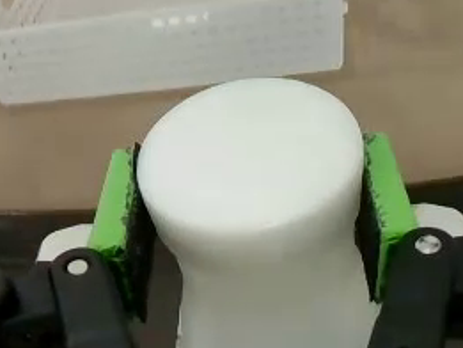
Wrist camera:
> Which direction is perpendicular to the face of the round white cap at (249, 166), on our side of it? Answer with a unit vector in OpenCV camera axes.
[-0.12, -0.66, -0.74]
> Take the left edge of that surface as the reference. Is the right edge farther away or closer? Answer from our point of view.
closer
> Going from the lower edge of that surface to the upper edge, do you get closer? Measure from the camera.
no
